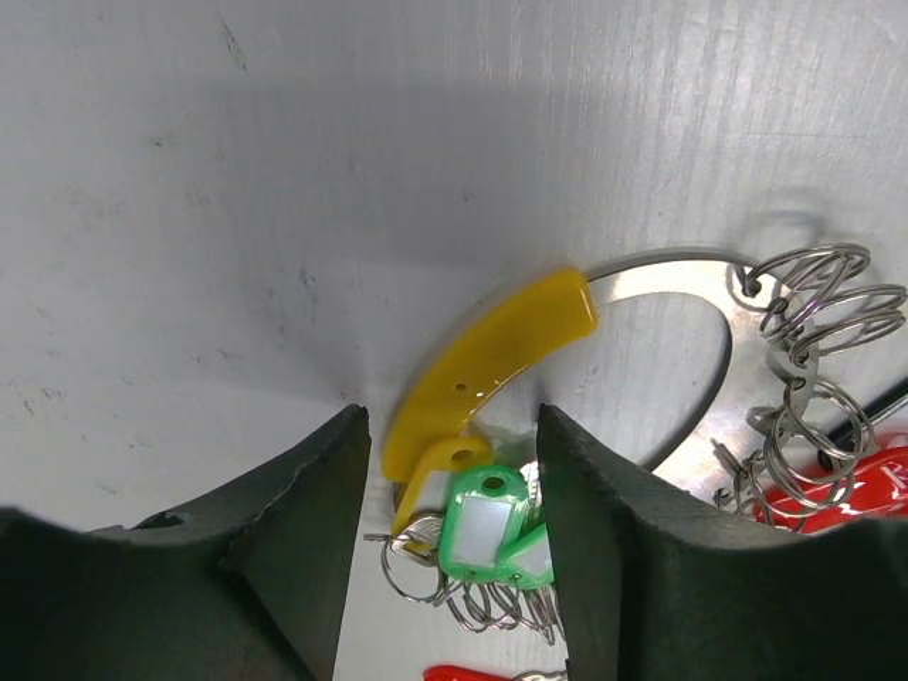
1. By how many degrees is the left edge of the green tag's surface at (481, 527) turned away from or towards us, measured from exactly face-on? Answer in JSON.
{"direction": "away", "degrees": 2}
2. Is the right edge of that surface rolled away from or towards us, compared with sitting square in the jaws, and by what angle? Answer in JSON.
{"direction": "towards", "degrees": 3}
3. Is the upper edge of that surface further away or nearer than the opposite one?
Nearer.
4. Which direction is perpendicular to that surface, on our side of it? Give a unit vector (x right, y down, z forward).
(-0.07, 0.47, -0.88)
